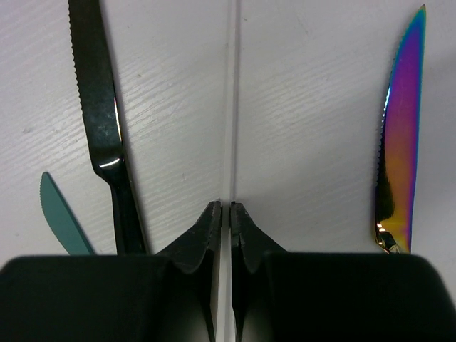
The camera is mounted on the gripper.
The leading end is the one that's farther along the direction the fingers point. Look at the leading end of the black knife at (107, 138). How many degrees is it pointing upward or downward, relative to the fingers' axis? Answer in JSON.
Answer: {"direction": "up", "degrees": 49}
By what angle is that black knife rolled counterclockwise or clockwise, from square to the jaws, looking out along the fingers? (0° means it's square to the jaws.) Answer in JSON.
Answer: {"direction": "CCW", "degrees": 12}
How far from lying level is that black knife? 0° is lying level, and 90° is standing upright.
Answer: 0 deg
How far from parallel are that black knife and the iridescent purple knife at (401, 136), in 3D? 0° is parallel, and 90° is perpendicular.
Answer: 11 deg
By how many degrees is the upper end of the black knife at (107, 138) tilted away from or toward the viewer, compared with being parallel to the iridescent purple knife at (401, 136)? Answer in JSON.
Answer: {"direction": "away", "degrees": 4}
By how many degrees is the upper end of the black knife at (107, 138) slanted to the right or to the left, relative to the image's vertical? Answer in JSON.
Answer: {"direction": "left", "degrees": 13}
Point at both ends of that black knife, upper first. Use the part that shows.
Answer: (76, 0) and (134, 256)
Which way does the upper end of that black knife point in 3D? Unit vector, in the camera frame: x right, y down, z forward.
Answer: (-0.17, -0.97, -0.15)
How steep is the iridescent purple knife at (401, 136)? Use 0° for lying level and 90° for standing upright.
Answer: 1 deg
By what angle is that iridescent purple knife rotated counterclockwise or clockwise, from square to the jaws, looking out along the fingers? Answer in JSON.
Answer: {"direction": "CW", "degrees": 2}
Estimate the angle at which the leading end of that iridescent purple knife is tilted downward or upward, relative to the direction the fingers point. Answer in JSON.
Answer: {"direction": "up", "degrees": 49}
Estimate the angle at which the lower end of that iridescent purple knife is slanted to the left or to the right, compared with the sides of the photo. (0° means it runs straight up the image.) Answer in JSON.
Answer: {"direction": "left", "degrees": 6}
